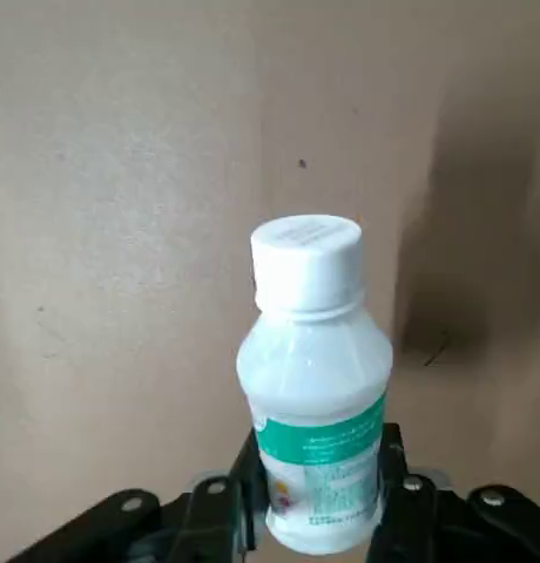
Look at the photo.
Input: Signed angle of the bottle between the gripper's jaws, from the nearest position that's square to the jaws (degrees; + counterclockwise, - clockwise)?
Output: 3
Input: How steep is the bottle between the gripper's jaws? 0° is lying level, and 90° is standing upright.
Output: 10 degrees
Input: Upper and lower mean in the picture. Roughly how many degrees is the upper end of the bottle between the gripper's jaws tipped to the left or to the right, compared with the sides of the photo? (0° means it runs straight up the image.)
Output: 5 degrees left
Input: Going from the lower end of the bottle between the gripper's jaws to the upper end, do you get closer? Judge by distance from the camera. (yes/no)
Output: yes
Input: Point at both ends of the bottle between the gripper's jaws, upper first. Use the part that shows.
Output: (x=301, y=215) and (x=332, y=553)
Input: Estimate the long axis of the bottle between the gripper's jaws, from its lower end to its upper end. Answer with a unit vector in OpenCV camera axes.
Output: x=-0.10, y=-0.97, z=-0.24
